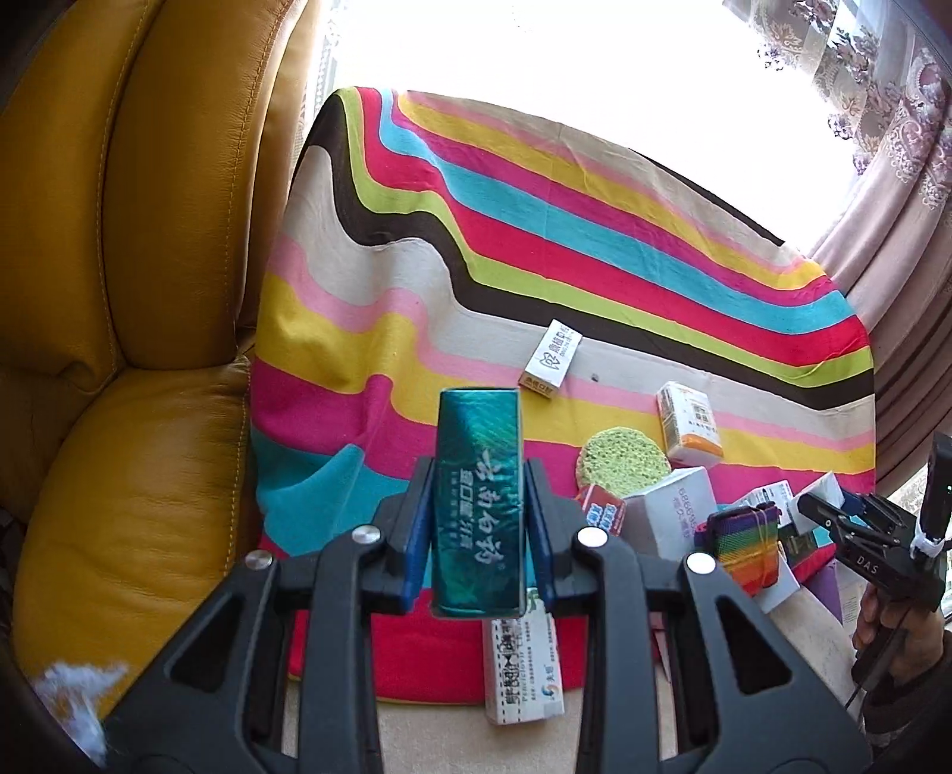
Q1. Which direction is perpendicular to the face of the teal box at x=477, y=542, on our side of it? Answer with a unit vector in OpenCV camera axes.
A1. (-0.03, -0.33, -0.94)

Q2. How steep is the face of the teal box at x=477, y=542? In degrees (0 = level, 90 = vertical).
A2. 27°

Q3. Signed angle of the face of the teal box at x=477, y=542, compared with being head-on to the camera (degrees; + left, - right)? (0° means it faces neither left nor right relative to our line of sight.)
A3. 2

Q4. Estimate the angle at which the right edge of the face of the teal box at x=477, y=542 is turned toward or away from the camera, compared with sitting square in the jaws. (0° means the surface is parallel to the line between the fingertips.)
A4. 2° toward the camera

